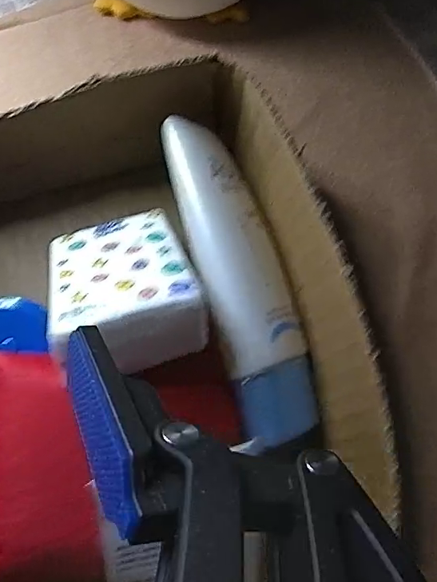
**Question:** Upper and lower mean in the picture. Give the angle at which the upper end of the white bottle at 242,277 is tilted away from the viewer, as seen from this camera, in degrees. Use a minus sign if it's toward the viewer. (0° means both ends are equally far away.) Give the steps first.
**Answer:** Ends: upper 174,114; lower 290,446
Axis, lower to upper (right, down, forward): x=-0.33, y=-0.92, z=0.19
Result: 13

